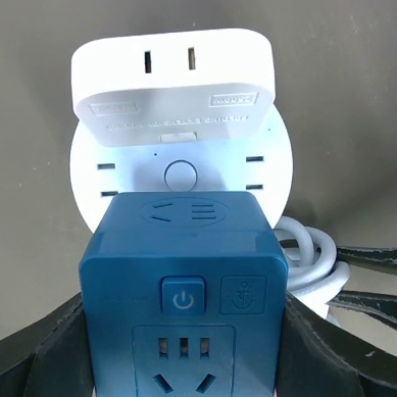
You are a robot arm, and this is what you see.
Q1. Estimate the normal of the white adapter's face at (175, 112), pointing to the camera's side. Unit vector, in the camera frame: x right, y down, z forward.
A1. (0.05, 0.98, -0.17)

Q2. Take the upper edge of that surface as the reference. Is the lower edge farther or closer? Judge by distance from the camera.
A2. Farther.

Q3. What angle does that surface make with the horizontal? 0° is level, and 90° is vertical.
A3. 62°.

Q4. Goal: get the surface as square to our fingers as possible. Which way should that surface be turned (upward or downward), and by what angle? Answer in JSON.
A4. {"turn": "up", "degrees": 37}

